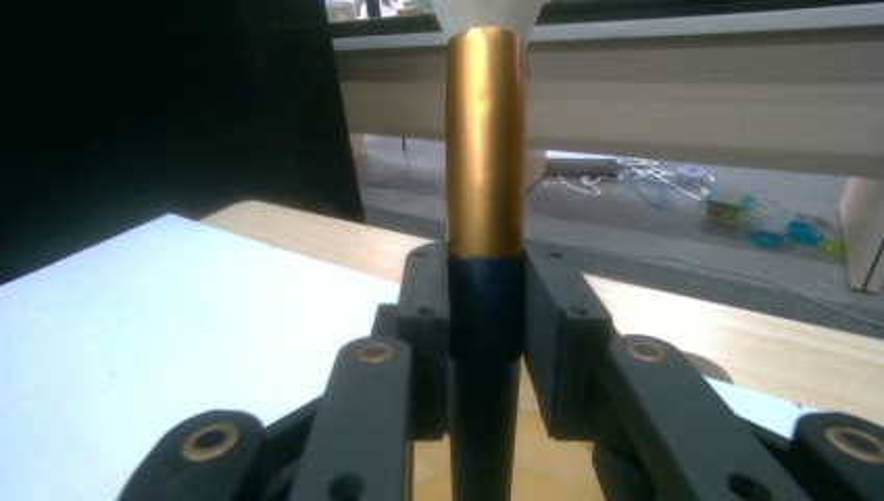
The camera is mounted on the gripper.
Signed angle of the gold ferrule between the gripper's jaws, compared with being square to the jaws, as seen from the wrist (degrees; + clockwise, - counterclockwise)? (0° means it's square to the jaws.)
0
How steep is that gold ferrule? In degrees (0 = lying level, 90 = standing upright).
63 degrees
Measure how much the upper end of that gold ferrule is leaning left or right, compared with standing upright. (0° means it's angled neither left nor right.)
Right by 2 degrees
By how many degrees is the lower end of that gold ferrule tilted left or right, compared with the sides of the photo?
Left by 1 degree
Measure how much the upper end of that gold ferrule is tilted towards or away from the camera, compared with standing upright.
Away by 27 degrees
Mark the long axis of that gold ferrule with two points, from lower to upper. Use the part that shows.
(488, 256) and (490, 27)
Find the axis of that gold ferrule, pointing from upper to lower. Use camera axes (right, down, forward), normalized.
(0.00, 1.00, 0.05)
